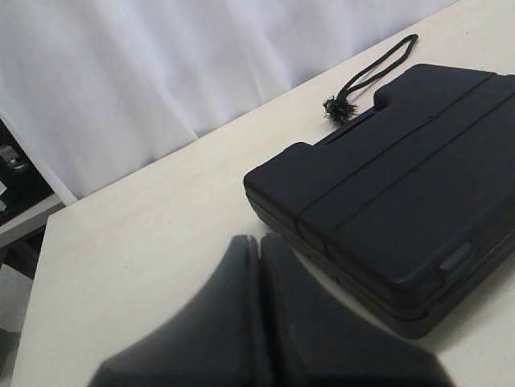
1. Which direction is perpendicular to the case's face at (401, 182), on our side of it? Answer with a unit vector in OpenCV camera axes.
(-0.36, -0.74, -0.57)
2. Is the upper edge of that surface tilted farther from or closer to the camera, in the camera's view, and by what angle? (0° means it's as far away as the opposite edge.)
50 deg farther
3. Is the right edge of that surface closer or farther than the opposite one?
closer
